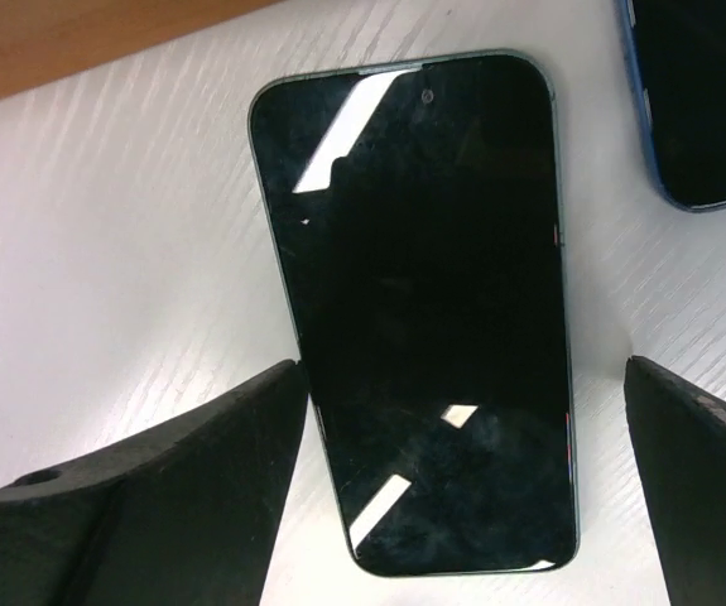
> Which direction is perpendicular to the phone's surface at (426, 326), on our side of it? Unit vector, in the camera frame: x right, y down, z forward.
[-0.23, 0.31, -0.92]
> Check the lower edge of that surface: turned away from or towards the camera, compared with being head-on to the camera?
away
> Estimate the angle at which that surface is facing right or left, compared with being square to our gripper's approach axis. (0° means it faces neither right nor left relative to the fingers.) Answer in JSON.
{"direction": "left", "degrees": 3}
